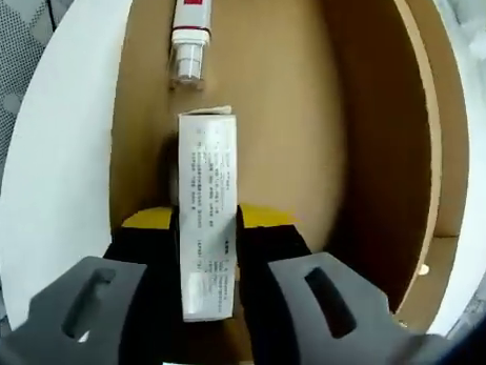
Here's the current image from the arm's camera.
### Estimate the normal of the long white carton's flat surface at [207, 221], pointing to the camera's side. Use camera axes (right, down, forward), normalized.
(0.25, 0.04, -0.97)

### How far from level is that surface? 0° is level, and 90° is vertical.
10 degrees

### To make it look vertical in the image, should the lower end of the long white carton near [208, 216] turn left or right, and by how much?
0 degrees

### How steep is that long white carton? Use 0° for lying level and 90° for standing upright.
4 degrees

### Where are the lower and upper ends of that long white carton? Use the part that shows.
[207, 323] and [208, 105]

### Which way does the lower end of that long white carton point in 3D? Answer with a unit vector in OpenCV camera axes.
(0.02, 1.00, 0.05)

